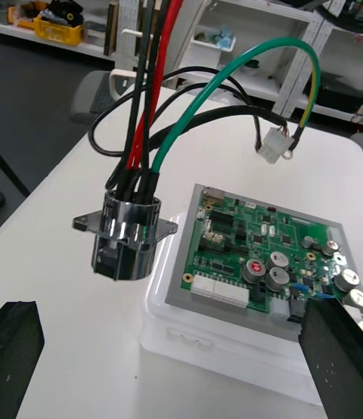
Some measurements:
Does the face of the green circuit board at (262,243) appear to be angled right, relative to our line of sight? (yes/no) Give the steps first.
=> Normal (right, down, forward): x=0.19, y=-0.69, z=-0.70
Result: yes
